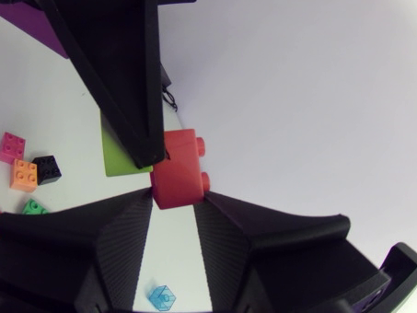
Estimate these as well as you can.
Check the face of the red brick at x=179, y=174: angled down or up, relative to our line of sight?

Down.

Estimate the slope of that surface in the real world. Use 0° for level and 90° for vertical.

69°.

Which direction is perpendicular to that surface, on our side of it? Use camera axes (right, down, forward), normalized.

[0.23, 0.15, -0.96]

